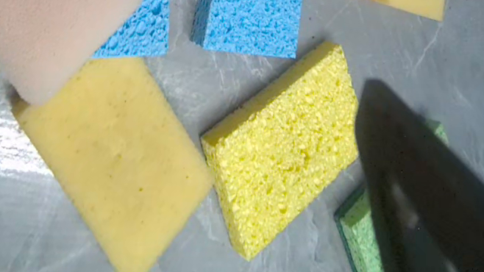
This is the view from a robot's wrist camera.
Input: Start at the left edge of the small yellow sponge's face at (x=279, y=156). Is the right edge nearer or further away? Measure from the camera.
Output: Further away.
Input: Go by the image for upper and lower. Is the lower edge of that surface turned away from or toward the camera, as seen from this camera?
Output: Away from the camera.
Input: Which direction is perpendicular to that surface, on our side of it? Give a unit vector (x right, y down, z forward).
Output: (0.59, 0.35, -0.72)
